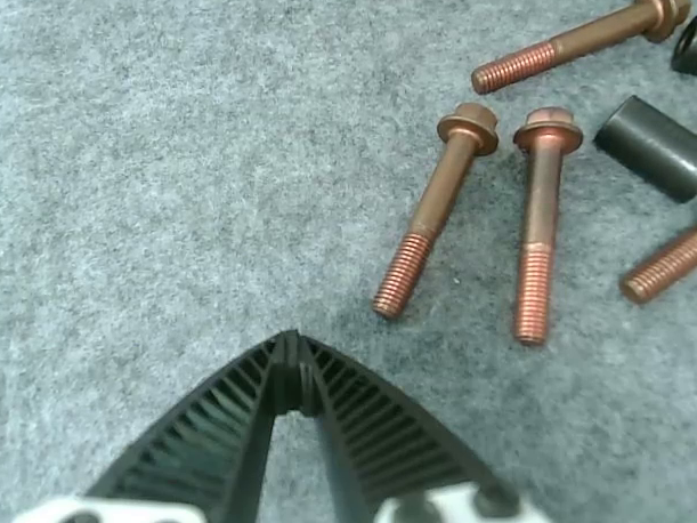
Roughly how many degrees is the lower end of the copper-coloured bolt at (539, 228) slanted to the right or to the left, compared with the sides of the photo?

5° to the left

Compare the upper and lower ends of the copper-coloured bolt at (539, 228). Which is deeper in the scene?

the upper end

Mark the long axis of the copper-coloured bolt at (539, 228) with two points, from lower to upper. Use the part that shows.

(529, 344) and (551, 107)

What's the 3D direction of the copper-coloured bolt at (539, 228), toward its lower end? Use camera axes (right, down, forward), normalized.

(-0.18, 0.95, -0.25)

